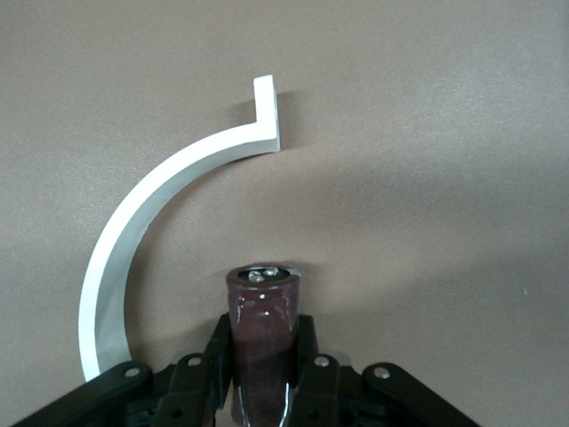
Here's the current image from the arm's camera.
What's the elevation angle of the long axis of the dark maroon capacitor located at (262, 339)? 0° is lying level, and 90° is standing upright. 3°.
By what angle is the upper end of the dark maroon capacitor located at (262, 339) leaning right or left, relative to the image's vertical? 0°.
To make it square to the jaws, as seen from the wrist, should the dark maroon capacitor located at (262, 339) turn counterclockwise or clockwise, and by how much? Turn it 1° counterclockwise.
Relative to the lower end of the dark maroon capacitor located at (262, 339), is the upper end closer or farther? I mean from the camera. Closer.
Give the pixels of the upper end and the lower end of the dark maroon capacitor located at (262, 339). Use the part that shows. (262, 264) and (263, 426)
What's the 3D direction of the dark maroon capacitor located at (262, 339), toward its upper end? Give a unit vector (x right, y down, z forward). x=0.00, y=-0.99, z=-0.11
